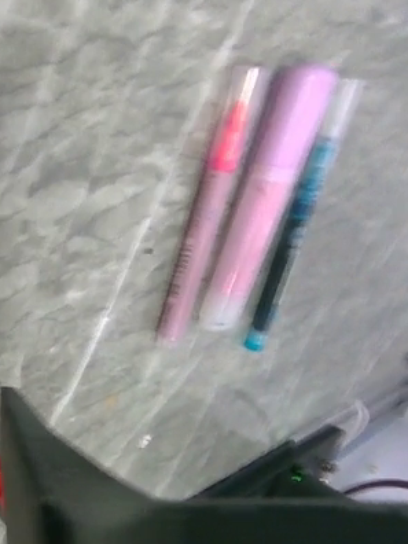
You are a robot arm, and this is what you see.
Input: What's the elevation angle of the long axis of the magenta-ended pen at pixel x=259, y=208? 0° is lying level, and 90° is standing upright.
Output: 1 degree
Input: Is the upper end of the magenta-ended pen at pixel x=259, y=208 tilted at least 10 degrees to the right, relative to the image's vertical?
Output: yes
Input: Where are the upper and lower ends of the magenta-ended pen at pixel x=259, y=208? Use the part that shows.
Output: x=311, y=64 and x=215, y=331
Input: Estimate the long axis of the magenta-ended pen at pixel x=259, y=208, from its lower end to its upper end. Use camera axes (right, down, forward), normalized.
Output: x=0.27, y=-0.94, z=-0.22
